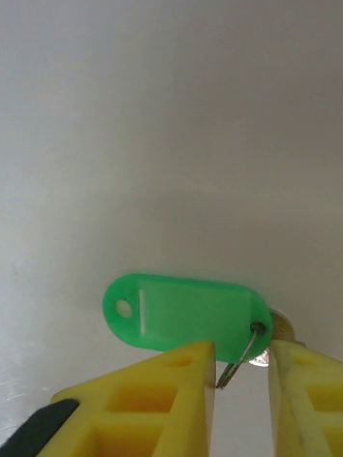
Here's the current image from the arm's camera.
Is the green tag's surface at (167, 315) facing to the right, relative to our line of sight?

Nope.

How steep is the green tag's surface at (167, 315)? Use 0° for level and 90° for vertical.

6 deg.

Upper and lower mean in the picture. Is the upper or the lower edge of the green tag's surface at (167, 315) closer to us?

The upper edge.

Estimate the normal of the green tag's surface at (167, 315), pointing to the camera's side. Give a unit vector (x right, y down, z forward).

[-0.41, 0.19, -0.89]

